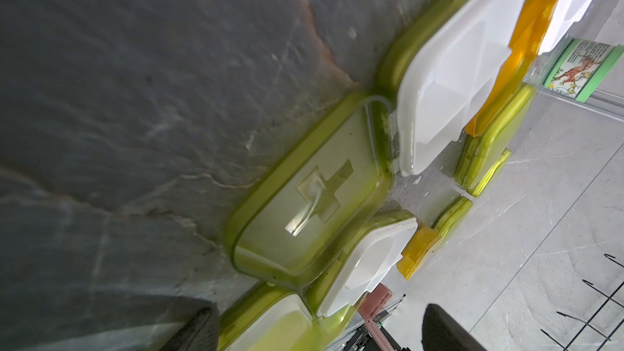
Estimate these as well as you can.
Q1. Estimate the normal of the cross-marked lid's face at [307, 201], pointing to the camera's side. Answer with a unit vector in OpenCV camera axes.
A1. x=0.61, y=0.54, z=-0.58

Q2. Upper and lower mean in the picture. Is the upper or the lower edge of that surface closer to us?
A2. the upper edge

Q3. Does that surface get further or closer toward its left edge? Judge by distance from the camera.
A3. closer

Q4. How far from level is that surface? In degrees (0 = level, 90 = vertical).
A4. 1°

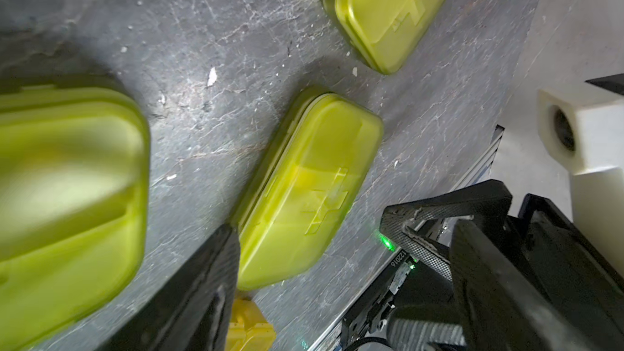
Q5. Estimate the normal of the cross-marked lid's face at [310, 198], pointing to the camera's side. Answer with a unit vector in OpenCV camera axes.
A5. x=0.62, y=0.53, z=-0.58

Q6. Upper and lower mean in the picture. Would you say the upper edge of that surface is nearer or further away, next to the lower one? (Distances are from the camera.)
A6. nearer

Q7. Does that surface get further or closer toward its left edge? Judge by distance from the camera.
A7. closer

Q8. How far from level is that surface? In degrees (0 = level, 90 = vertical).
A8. 3°

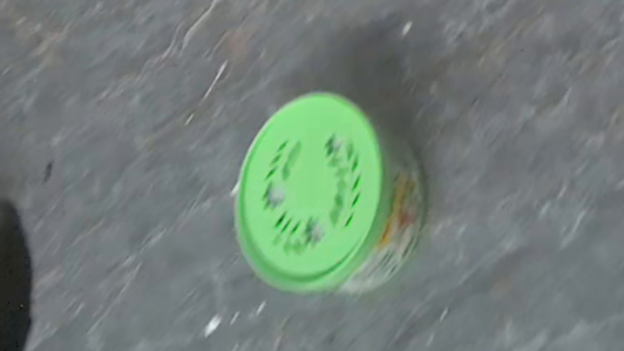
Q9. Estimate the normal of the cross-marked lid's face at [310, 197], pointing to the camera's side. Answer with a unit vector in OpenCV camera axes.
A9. x=-0.50, y=-0.19, z=-0.84

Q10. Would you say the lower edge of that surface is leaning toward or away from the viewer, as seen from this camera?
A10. toward the viewer

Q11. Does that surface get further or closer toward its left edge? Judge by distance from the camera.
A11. further

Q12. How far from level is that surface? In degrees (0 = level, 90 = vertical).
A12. 1°

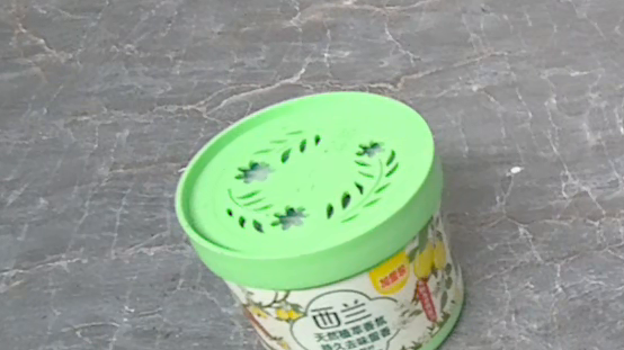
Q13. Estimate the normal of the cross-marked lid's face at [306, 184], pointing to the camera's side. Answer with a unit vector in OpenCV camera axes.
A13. x=-0.32, y=-0.77, z=-0.55

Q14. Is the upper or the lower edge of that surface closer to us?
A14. the lower edge

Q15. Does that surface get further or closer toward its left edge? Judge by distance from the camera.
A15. further

